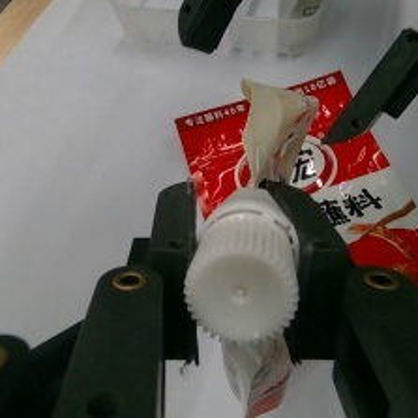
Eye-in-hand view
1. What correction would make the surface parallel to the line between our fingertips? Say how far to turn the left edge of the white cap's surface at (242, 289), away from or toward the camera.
turn it 5 deg toward the camera
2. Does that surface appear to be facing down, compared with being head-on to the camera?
yes
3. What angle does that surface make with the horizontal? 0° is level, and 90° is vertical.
40 deg
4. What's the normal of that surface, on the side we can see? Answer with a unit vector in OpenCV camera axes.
(-0.03, 0.20, -0.98)
